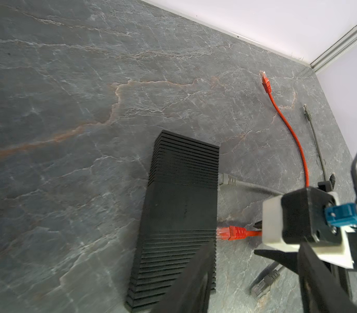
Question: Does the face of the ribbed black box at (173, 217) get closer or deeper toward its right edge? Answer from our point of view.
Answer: Deeper.

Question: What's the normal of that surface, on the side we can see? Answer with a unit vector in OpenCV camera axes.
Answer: (0.34, -0.34, -0.88)

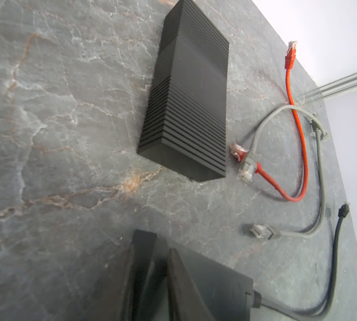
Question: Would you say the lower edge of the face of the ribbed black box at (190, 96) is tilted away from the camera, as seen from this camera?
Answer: No.

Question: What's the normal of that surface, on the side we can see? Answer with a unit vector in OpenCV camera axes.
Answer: (0.69, -0.20, -0.70)

